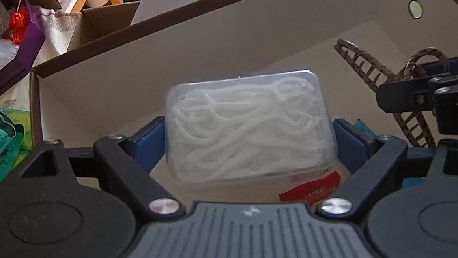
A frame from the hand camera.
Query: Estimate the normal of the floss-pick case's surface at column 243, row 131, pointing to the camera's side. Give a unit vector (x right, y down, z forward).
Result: [-0.05, -0.26, -0.96]
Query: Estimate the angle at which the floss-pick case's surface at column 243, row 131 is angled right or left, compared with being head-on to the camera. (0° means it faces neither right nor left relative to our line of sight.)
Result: 0°
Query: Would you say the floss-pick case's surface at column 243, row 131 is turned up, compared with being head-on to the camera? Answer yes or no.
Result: yes
